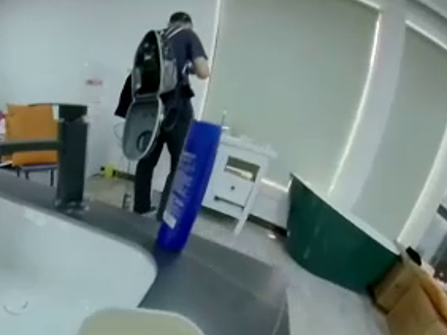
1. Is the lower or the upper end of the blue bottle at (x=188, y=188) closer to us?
Upper.
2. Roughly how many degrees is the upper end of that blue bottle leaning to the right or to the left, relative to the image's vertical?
Right by 18 degrees.
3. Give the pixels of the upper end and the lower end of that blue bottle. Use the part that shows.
(x=208, y=122) and (x=167, y=250)
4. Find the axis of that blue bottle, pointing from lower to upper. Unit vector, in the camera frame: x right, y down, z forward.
(0.33, -0.94, -0.14)
